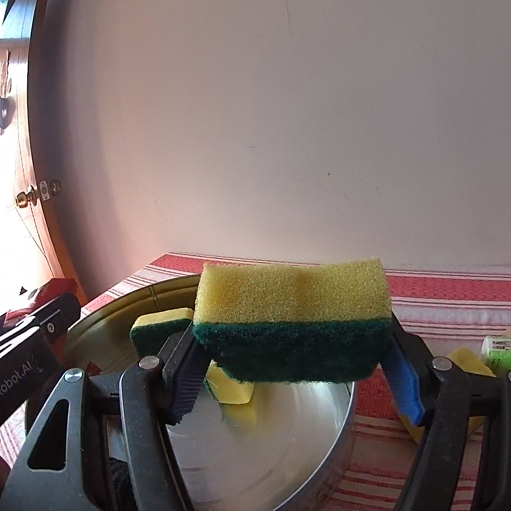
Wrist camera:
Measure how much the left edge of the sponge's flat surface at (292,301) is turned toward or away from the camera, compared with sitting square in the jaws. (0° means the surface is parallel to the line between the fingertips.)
5 deg away from the camera.
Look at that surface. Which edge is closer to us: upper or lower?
The lower edge.
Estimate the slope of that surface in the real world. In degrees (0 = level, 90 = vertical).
26 deg.
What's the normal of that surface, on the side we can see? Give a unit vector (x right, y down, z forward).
(-0.17, -0.62, -0.76)
